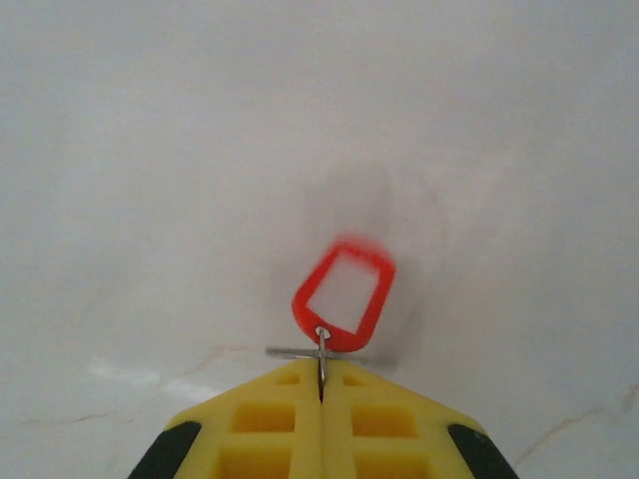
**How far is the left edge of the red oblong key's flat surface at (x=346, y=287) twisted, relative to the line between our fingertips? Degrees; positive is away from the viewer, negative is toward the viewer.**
4

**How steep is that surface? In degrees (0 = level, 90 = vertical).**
1 degree

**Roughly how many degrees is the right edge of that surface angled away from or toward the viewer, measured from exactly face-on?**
0 degrees

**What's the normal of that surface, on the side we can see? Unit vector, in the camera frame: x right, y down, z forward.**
[-0.07, 0.06, -1.00]

